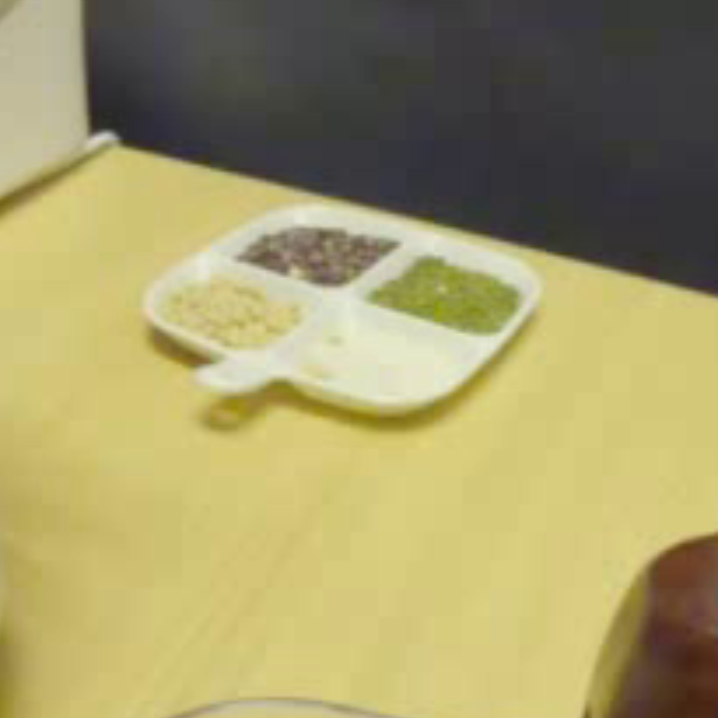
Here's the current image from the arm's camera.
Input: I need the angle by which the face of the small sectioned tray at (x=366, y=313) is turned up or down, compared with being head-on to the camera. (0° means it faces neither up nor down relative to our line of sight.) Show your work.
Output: Normal (right, down, forward): [0.06, -0.84, -0.54]
Result: Up by 60 deg.
